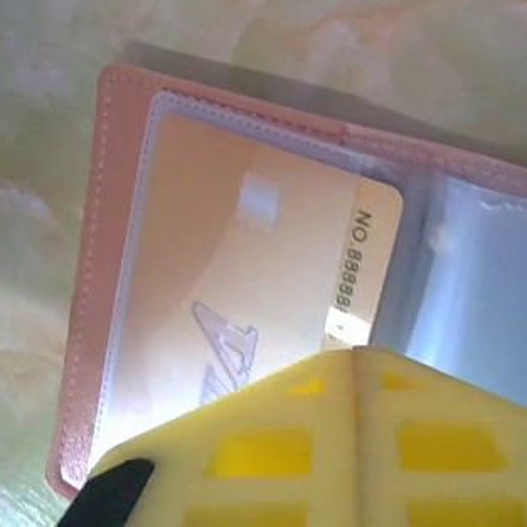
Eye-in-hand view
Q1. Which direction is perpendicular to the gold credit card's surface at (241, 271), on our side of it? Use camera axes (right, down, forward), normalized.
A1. [-0.52, 0.20, -0.83]

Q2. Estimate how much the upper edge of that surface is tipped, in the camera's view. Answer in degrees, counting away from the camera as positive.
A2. -15

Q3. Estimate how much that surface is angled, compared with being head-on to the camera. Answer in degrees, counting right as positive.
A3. -34

